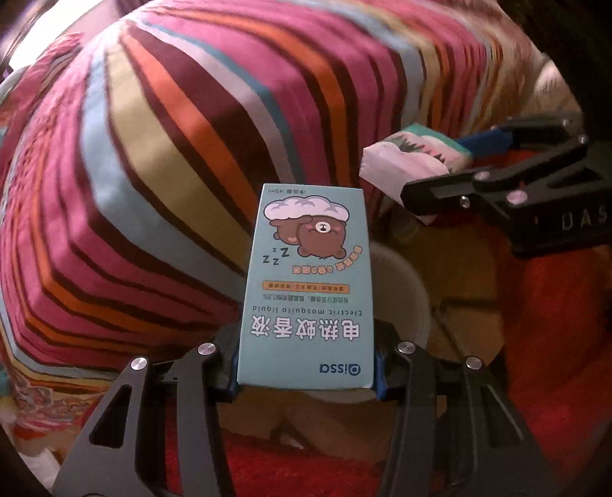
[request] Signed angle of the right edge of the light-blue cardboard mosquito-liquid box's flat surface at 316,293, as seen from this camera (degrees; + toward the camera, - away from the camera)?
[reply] -3
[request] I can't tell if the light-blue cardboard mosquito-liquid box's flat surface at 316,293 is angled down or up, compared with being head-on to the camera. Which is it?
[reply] Up.
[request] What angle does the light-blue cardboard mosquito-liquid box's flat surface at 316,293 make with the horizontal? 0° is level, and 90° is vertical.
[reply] 10 degrees.
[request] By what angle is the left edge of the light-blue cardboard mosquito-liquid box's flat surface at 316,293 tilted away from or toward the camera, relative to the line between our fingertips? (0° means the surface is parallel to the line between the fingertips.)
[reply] 0 degrees.
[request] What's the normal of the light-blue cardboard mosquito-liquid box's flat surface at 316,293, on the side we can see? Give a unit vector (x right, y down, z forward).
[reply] [0.01, -0.42, -0.91]
